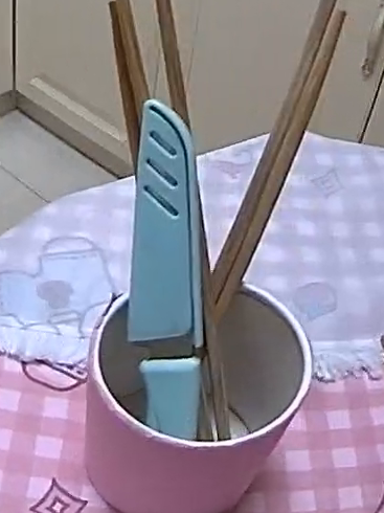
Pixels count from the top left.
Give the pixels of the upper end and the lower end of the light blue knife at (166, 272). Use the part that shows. (163, 100) and (168, 440)
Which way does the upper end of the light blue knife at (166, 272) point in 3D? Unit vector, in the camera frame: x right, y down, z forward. (-0.01, -0.94, -0.35)
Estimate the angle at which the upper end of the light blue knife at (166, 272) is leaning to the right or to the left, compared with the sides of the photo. to the left by 1 degree
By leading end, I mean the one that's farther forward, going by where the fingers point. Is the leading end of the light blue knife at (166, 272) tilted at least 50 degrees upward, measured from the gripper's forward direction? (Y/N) Y
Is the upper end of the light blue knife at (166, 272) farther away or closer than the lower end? closer
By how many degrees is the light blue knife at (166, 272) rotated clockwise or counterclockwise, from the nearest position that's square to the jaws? counterclockwise by 1 degree
